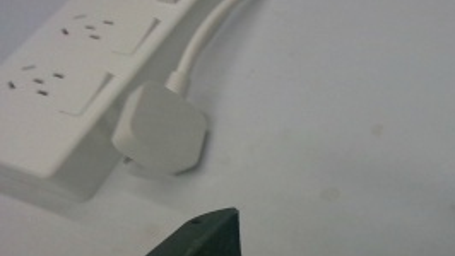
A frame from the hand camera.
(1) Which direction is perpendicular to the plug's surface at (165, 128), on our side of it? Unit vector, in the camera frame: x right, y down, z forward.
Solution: (0.65, -0.30, -0.70)
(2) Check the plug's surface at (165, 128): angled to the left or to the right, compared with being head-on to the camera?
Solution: To the right
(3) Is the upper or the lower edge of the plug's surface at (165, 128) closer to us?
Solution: The lower edge
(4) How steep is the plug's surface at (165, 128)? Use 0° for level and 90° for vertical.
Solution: 65 deg
